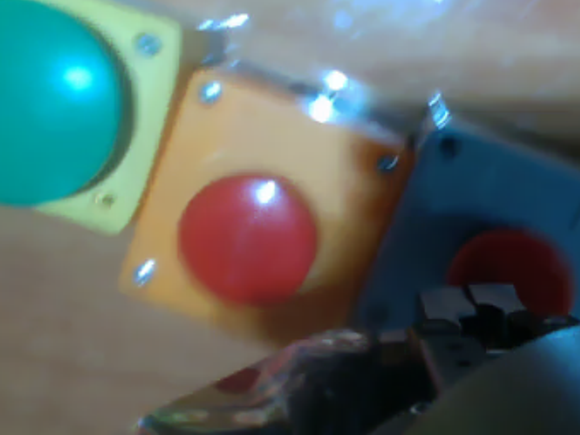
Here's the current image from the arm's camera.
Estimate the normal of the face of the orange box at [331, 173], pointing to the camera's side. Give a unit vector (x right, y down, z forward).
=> (-0.14, 0.22, -0.97)
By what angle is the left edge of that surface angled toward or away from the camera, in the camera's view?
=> Away from the camera by 5°.
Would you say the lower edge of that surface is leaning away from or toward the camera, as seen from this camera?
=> Away from the camera.
